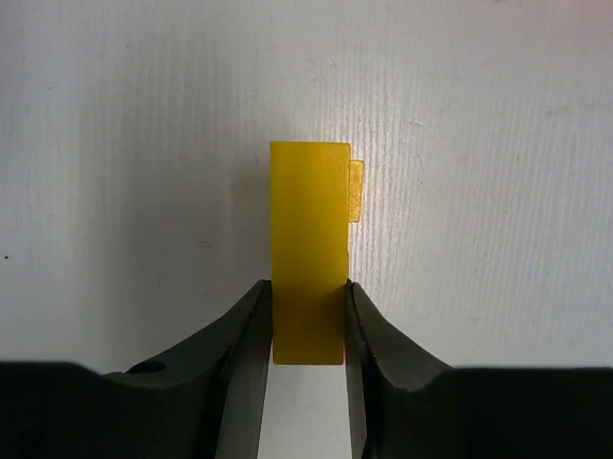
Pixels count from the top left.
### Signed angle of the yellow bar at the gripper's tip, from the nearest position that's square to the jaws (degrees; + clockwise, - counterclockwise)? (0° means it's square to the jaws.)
1

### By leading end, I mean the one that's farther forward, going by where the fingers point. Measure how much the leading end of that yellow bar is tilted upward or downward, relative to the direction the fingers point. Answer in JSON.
{"direction": "up", "degrees": 49}

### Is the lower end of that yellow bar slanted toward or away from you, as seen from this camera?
Away.

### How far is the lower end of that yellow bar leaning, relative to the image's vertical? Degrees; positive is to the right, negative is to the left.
0

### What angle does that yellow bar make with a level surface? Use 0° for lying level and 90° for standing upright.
1°.

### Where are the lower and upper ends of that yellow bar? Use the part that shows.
(307,364) and (309,142)

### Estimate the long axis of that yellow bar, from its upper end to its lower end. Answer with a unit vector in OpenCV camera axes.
(-0.01, 0.99, 0.15)

